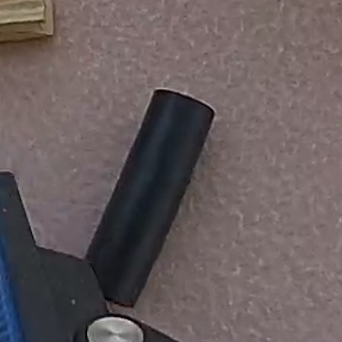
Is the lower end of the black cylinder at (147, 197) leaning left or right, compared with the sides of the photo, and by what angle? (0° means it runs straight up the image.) left by 23 deg
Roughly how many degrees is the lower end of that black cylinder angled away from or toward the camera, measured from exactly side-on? toward by 3 deg
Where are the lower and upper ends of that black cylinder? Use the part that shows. (102, 298) and (188, 95)
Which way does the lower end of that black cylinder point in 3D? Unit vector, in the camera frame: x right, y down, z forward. [-0.37, 0.92, -0.09]
